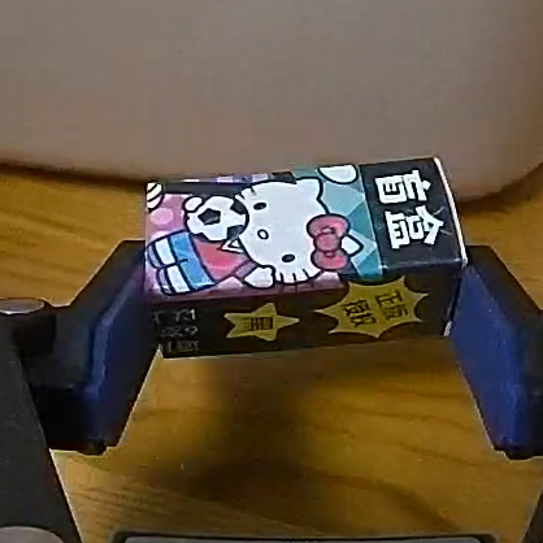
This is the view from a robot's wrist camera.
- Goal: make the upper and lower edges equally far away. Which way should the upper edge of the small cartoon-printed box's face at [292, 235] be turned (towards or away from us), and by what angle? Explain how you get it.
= Normal (right, down, forward): [-0.01, -0.49, -0.87]
Result: Turn it towards us by 32°.
